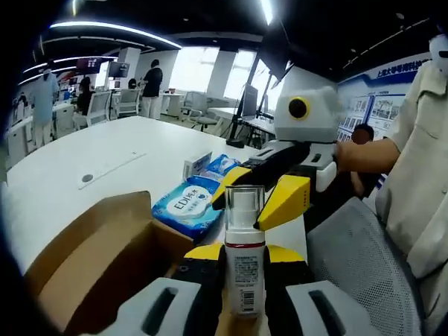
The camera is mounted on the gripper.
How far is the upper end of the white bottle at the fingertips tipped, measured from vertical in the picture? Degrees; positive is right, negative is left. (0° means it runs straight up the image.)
-2
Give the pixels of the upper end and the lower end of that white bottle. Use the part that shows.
(243, 185) and (247, 317)
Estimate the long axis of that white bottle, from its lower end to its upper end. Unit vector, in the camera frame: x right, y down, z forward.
[0.01, -0.95, 0.32]
